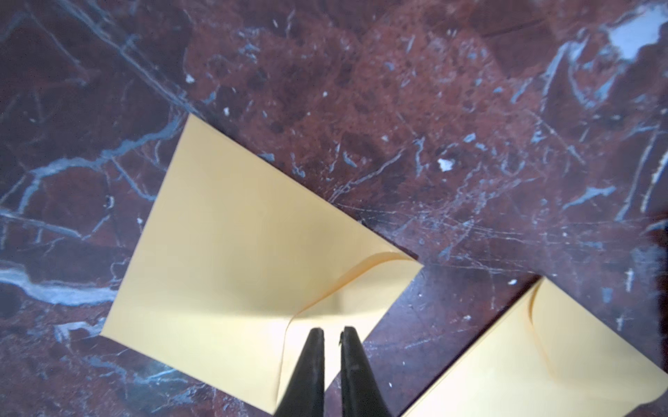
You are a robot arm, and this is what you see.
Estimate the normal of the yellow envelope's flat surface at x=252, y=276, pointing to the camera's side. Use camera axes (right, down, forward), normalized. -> (0.03, 0.29, -0.96)
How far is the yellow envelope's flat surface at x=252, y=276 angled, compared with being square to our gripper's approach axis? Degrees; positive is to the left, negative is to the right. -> -1
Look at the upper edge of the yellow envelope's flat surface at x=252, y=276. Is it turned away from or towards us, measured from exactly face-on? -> towards us
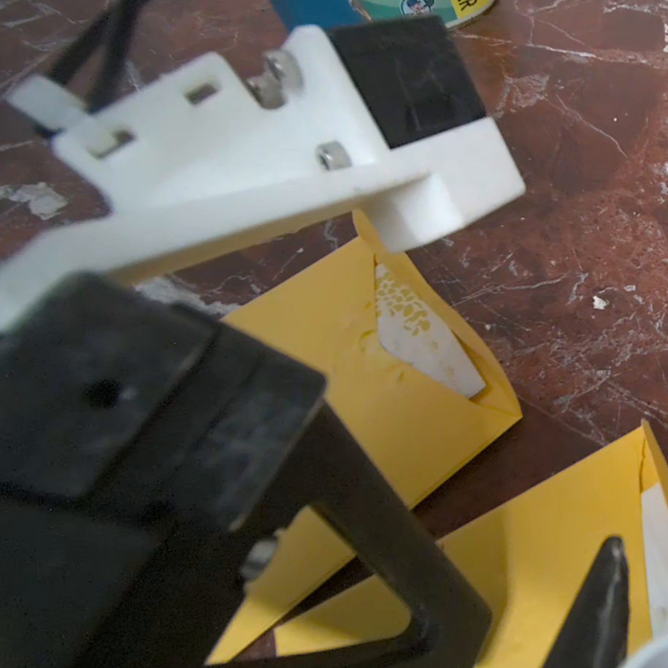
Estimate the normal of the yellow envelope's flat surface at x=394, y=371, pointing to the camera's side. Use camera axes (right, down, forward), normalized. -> (-0.50, -0.52, -0.69)
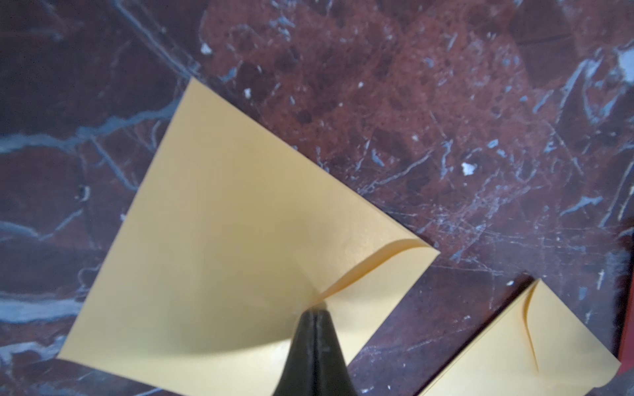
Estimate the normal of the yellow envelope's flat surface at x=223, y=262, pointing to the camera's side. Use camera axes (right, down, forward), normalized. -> (0.15, 0.29, -0.95)
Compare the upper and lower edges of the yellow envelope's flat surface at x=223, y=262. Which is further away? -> the lower edge
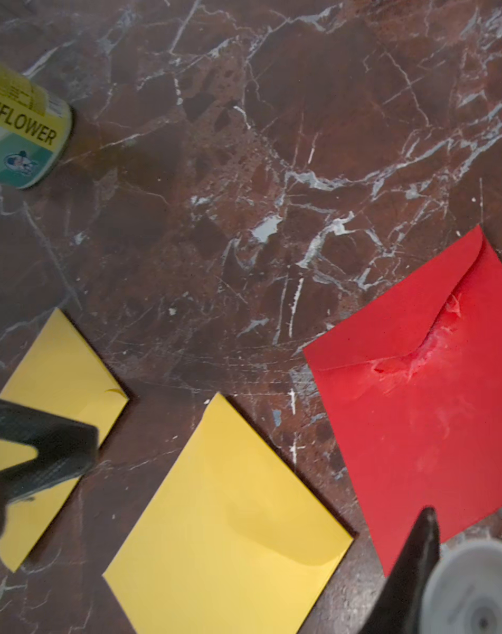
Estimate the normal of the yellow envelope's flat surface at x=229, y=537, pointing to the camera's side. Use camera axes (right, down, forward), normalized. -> (-0.73, -0.23, -0.64)
